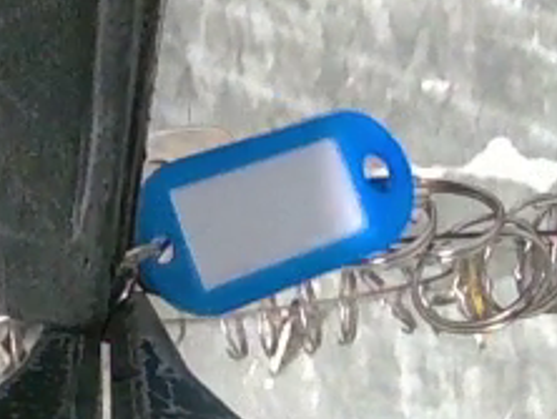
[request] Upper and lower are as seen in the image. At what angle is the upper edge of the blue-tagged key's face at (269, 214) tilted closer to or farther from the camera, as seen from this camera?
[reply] farther by 12 degrees
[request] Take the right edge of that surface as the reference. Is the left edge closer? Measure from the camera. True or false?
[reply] true
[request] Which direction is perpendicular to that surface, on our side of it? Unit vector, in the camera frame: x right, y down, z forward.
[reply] x=0.22, y=-0.20, z=-0.95
